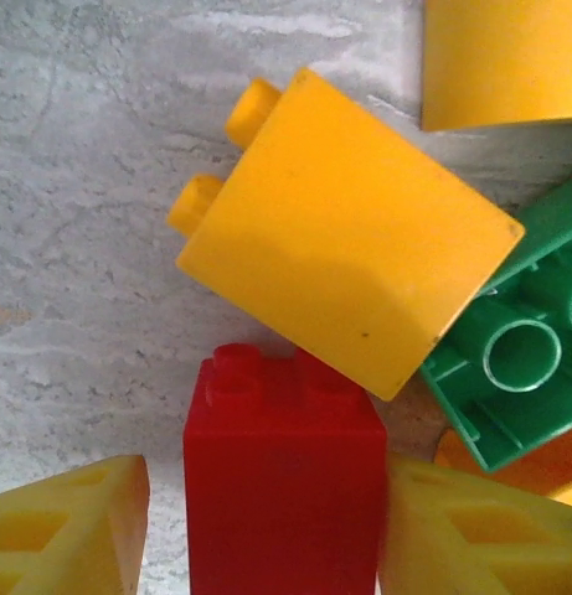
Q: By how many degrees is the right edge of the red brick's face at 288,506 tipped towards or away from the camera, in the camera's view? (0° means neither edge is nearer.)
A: Away from the camera by 7°.
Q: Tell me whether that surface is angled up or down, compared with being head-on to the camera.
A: Down.
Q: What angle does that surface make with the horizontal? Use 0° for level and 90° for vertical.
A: 2°.
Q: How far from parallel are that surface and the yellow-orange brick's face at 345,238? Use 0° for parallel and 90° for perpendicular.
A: 2°.
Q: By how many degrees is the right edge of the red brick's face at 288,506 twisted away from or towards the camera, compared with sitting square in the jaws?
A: Away from the camera by 2°.
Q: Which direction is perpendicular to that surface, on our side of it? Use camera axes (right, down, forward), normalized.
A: (0.10, 0.23, -0.97)
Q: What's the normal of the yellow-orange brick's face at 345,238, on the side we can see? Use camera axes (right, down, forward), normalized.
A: (0.06, 0.25, -0.97)
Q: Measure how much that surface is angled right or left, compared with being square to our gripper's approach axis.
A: 0°.
